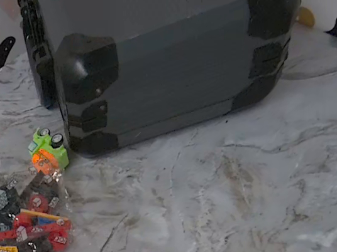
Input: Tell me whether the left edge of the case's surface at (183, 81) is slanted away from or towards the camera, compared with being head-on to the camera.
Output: Towards
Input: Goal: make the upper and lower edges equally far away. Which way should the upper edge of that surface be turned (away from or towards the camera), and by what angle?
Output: Turn it away from the camera by 32 degrees
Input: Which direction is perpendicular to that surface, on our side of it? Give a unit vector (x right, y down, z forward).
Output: (0.34, 0.55, -0.76)
